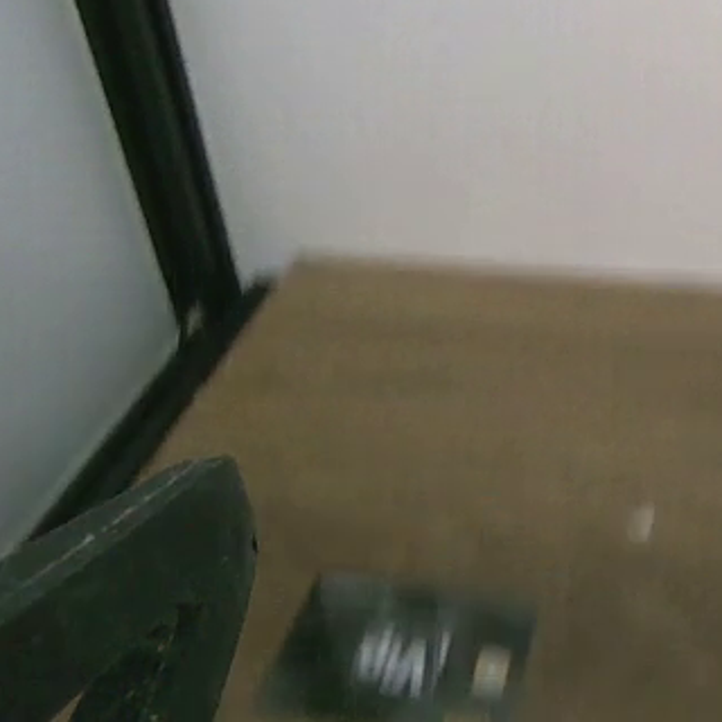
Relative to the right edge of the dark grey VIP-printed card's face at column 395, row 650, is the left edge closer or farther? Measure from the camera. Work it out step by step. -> Normal (right, down, forward): [-0.15, -0.75, -0.64]
Result: farther
